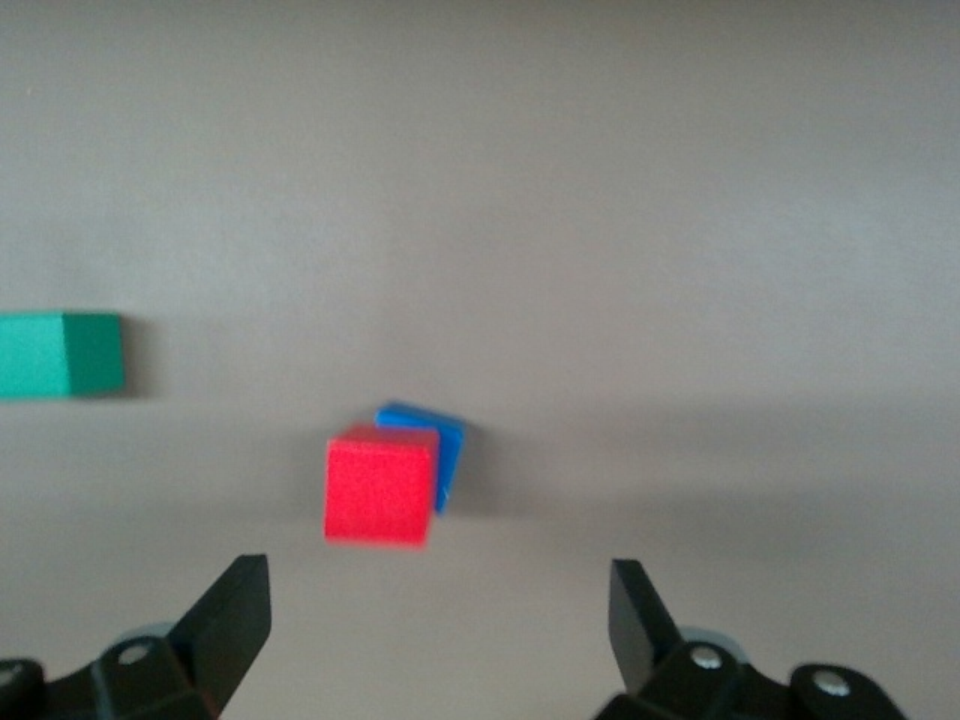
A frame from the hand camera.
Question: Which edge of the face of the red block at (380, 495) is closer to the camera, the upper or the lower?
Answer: upper

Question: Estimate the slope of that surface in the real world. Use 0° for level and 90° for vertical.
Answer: 2°

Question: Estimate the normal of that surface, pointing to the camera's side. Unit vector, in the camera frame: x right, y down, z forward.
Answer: (-0.04, 0.10, -0.99)

